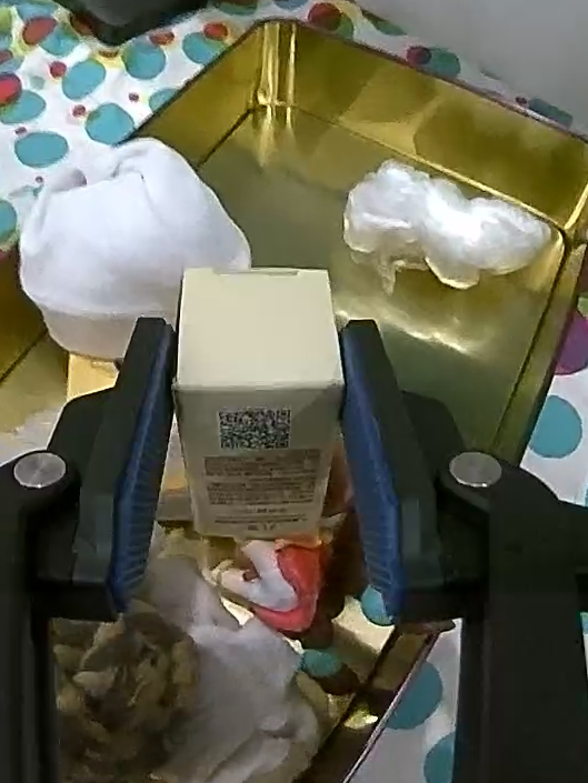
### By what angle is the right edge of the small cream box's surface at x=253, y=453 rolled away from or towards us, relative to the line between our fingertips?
Away by 1°

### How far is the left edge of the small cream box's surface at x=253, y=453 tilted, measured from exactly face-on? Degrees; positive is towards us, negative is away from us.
2

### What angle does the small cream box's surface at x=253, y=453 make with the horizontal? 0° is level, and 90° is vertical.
76°

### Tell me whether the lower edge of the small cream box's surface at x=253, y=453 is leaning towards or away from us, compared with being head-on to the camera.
Away

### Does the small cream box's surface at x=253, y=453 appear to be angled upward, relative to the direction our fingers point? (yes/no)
No

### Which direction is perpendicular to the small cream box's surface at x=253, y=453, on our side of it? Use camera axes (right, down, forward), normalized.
[0.06, 0.79, -0.61]

